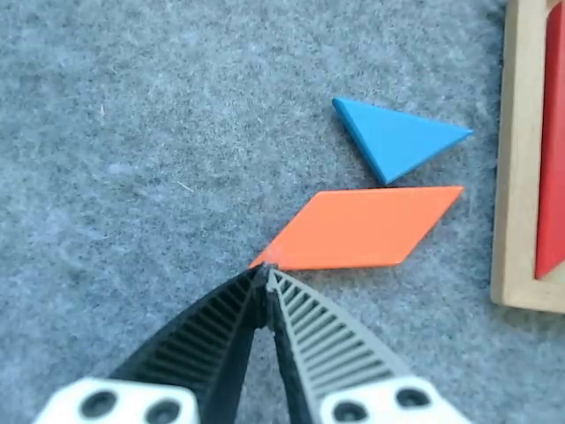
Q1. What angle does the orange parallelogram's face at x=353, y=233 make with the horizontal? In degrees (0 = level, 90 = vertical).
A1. 1 deg

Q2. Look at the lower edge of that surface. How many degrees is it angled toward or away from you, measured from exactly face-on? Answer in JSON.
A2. {"direction": "toward", "degrees": 3}

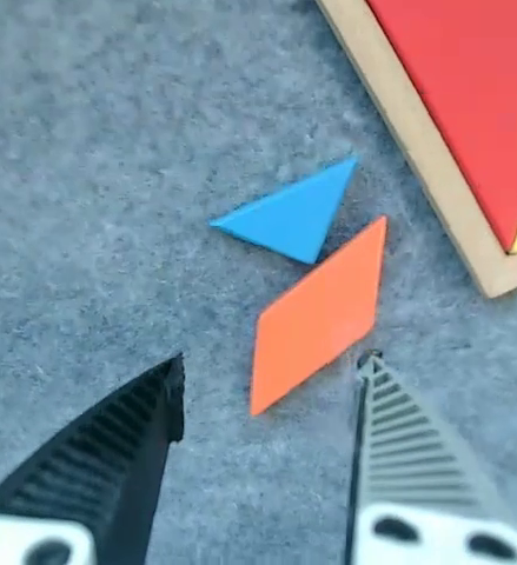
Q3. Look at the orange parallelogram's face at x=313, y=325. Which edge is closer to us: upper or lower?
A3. upper

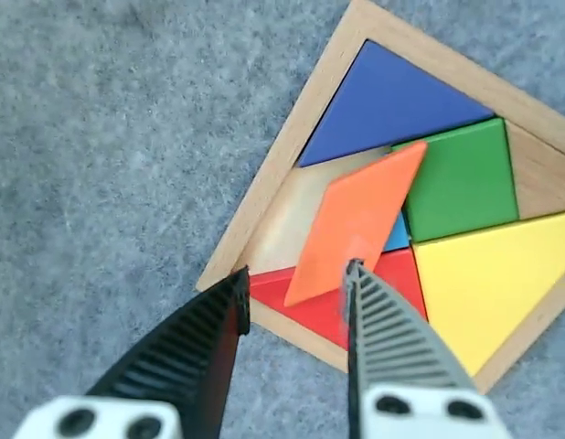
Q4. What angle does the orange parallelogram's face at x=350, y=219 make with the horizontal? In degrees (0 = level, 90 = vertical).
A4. 3 deg

